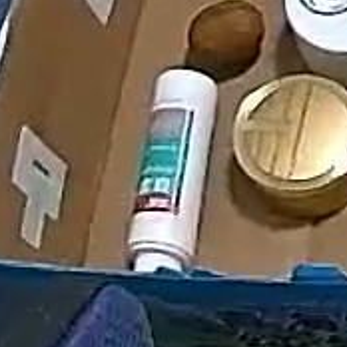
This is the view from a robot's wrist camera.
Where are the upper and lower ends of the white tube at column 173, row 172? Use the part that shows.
column 191, row 68 and column 157, row 276

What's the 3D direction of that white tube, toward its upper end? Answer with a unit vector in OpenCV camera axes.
[0.16, -0.89, 0.42]

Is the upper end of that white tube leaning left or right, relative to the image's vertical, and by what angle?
Right by 9°.

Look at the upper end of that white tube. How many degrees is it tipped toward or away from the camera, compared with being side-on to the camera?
Away from the camera by 25°.

